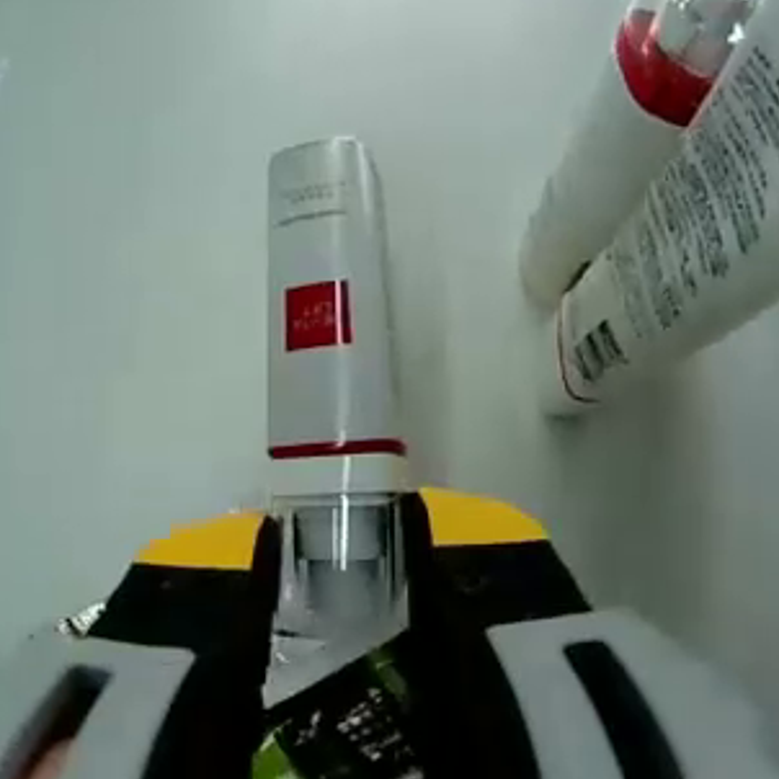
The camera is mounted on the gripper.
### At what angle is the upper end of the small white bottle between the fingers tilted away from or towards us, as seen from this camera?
Away from us by 15 degrees

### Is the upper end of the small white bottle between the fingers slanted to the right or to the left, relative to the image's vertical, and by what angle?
To the left by 2 degrees

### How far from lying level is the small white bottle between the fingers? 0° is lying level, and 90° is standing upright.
3 degrees

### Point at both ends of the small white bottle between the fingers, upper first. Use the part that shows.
323,139 and 343,635

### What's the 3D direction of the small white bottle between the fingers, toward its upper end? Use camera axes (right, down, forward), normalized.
x=-0.07, y=-0.98, z=0.20

